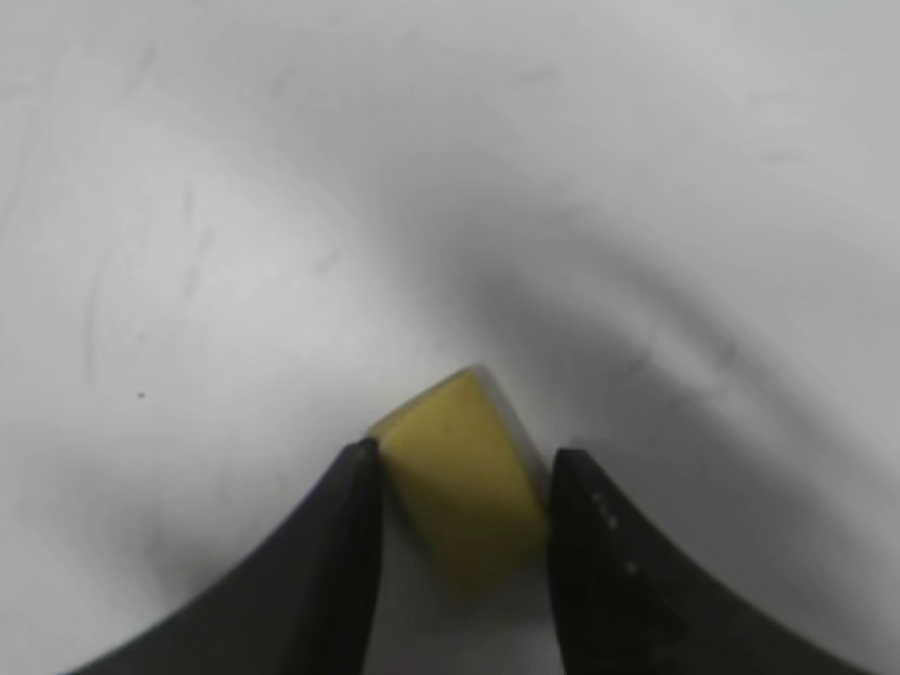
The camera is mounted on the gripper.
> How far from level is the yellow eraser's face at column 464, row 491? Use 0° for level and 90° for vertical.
5°
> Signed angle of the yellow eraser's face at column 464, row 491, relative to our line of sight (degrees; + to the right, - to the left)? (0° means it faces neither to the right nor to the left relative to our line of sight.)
2
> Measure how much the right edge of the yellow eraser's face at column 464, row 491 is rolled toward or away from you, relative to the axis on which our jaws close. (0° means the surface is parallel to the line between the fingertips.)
1° away from me
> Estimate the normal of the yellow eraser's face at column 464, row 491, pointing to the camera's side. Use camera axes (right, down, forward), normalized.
x=0.02, y=0.01, z=-1.00
